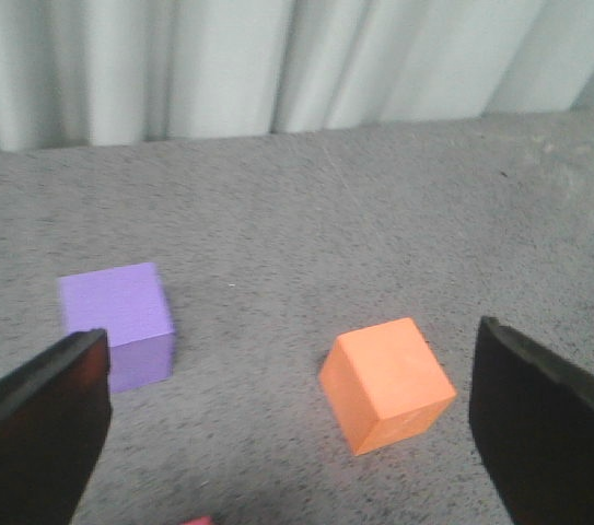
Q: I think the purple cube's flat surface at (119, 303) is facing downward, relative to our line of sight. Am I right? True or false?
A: False.
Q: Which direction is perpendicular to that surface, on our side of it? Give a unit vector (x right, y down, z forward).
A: x=0.18, y=-0.66, z=-0.73
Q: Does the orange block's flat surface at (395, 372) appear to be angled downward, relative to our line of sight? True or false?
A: False.
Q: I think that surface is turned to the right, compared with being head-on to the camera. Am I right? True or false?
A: True.
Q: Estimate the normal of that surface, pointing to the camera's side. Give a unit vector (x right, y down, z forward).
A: x=0.19, y=-0.64, z=-0.74
